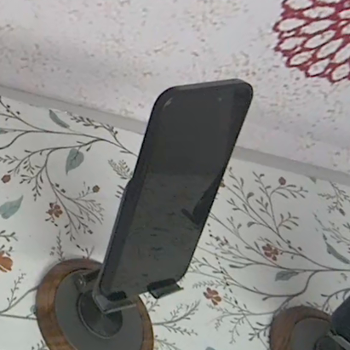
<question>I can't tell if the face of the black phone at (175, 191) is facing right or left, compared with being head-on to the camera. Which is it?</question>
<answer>right</answer>
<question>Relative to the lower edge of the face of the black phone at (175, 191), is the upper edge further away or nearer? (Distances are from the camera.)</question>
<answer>nearer</answer>
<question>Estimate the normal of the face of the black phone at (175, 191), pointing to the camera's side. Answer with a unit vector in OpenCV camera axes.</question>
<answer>(0.65, 0.51, -0.55)</answer>
